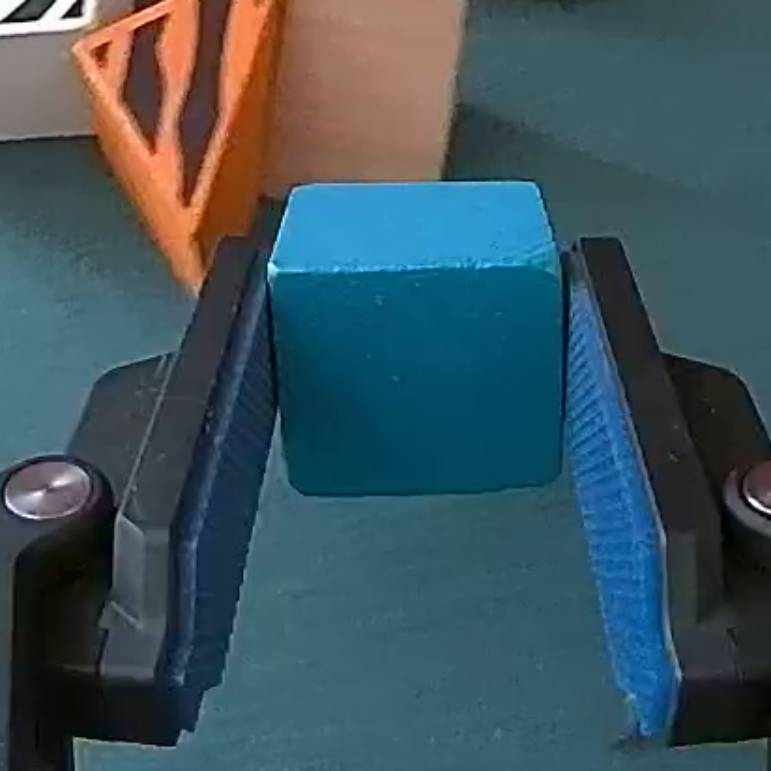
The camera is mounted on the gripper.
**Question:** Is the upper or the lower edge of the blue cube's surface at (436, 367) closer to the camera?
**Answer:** the upper edge

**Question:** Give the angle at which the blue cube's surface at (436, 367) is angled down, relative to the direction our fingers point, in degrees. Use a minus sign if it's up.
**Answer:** -4

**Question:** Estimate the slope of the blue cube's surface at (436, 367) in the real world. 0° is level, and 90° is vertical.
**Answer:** 54 degrees

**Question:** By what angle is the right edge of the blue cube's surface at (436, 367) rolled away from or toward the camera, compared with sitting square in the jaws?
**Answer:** away from the camera by 1 degree

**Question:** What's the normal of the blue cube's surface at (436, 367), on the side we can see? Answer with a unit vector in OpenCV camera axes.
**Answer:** x=-0.01, y=0.53, z=-0.85

